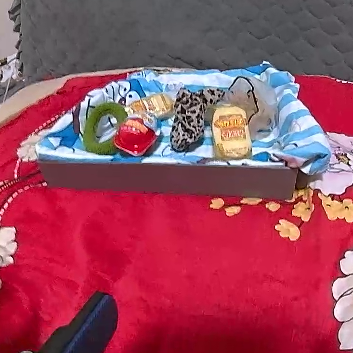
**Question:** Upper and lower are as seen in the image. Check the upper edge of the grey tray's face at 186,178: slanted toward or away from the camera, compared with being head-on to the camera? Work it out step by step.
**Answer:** Normal (right, down, forward): (-0.27, 0.53, -0.81)
Result: toward

